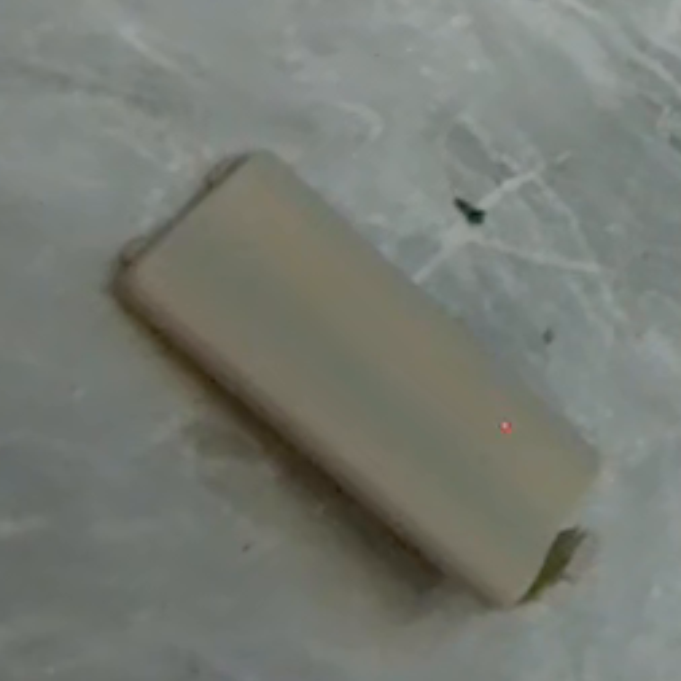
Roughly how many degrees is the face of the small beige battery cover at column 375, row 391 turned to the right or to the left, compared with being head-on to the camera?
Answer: 37 degrees right
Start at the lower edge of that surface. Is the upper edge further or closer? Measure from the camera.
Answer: Further
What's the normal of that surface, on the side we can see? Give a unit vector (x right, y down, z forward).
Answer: [0.55, -0.40, -0.73]
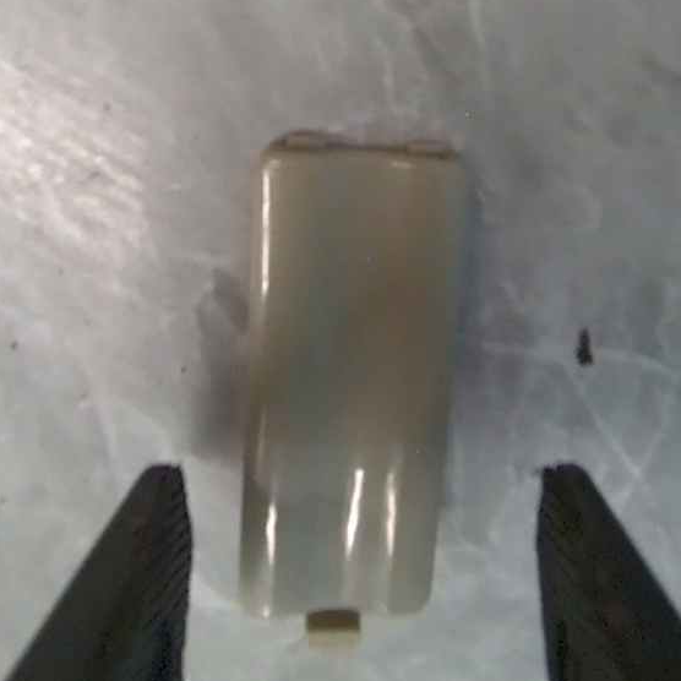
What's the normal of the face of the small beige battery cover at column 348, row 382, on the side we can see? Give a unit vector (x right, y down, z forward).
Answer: [0.01, 0.51, -0.86]
